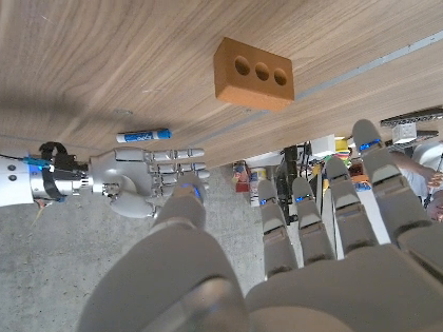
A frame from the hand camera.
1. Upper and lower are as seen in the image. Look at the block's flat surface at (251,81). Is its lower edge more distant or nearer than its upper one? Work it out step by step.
Normal (right, down, forward): [0.35, -0.20, -0.91]
Result: nearer
